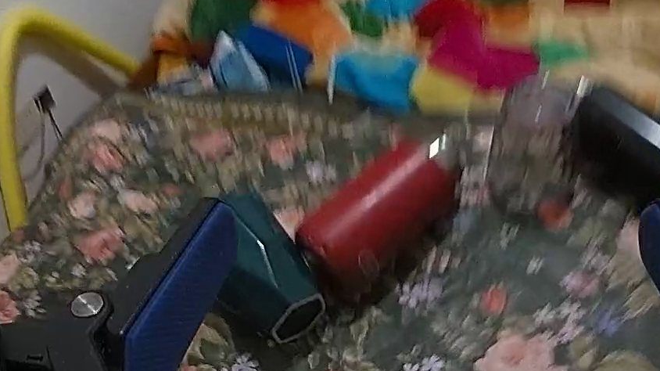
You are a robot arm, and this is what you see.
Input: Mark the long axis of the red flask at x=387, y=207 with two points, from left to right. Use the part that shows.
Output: x=316, y=269 and x=457, y=143
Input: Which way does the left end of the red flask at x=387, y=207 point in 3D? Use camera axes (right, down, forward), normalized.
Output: [-0.74, 0.60, -0.31]
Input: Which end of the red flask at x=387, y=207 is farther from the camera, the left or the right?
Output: The right end.
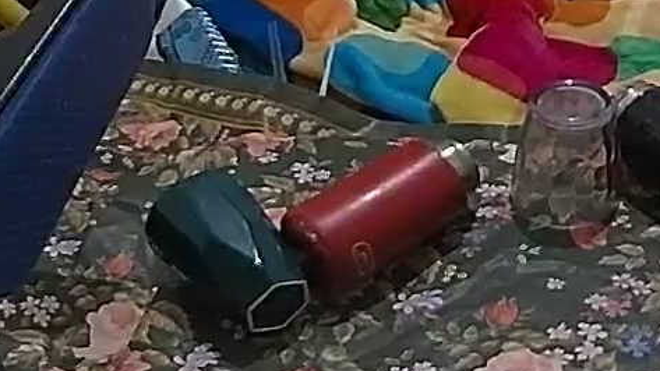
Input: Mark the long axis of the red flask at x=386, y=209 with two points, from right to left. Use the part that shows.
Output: x=470, y=148 and x=301, y=268
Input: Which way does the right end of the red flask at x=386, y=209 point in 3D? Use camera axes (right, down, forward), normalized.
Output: [0.75, -0.52, 0.41]
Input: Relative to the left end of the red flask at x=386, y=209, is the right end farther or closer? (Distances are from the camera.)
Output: Farther.
